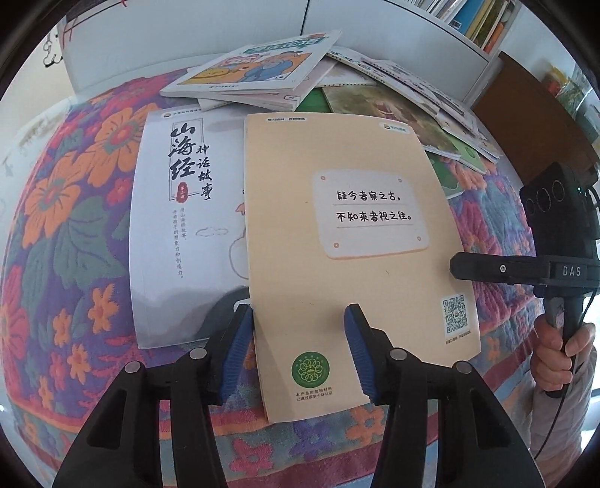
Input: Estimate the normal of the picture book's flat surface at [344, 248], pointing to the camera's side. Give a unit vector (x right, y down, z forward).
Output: [0.12, -0.32, -0.94]
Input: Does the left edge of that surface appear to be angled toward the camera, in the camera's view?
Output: yes
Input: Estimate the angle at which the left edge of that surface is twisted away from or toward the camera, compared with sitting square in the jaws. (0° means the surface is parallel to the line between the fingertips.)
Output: toward by 6 degrees
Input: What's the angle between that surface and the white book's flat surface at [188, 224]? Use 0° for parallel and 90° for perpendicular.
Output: 7 degrees
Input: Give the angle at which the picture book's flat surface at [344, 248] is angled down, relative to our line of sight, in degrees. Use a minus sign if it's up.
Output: -19
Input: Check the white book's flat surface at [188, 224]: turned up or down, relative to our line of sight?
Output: up
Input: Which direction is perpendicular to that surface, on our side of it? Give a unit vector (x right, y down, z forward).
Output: [0.19, -0.42, -0.89]
